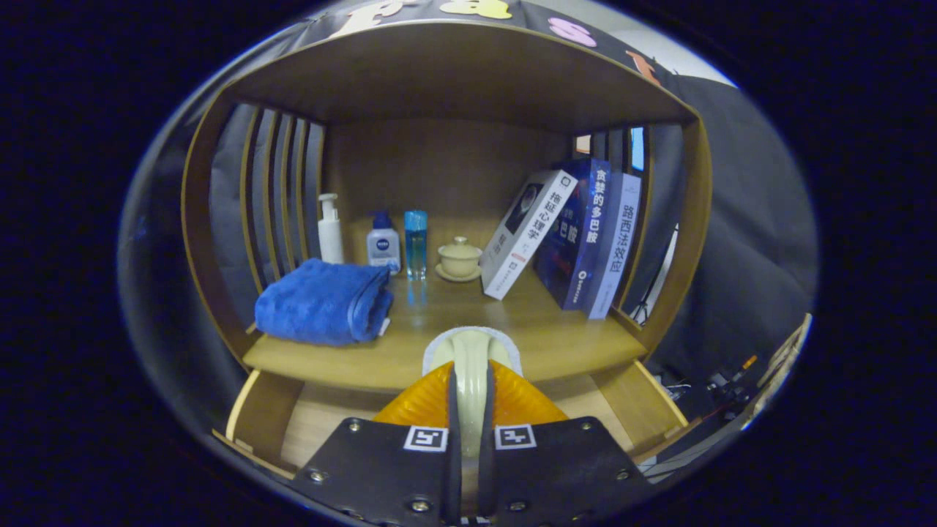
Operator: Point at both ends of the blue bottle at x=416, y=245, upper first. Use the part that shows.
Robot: x=416, y=210 and x=417, y=280
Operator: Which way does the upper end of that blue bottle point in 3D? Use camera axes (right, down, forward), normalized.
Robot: (0.08, -0.89, -0.45)
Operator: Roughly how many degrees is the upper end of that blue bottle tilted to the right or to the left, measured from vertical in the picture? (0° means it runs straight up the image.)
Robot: left by 1 deg
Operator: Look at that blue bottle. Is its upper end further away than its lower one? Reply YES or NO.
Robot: NO
